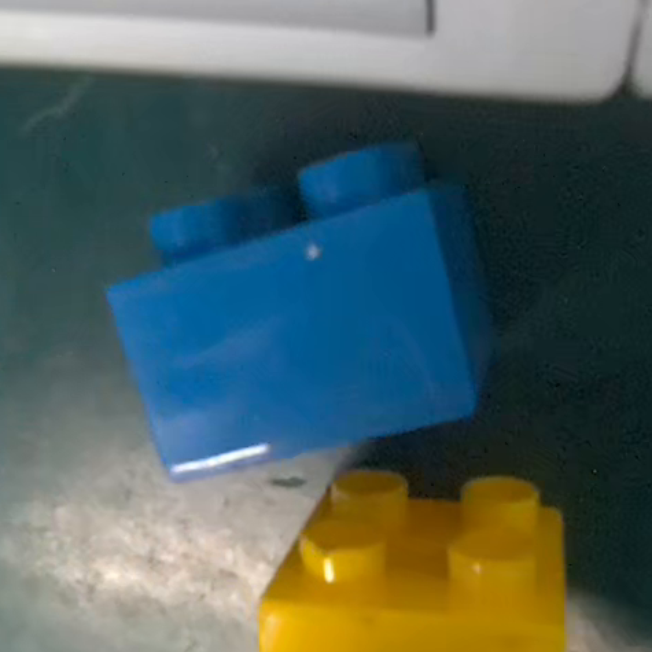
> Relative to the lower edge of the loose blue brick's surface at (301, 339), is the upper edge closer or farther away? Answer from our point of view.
Closer.
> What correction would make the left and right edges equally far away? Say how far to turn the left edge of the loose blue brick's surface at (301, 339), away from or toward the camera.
Turn it toward the camera by 12 degrees.
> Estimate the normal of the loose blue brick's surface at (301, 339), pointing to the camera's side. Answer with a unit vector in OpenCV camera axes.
[-0.19, 0.14, -0.97]
